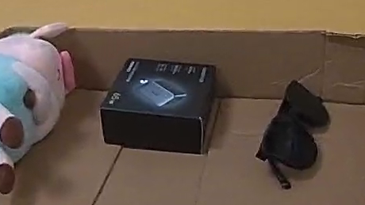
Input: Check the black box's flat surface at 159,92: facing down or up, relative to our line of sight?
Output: Up
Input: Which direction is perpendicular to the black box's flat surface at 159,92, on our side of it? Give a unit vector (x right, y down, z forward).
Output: (-0.01, -0.81, -0.58)
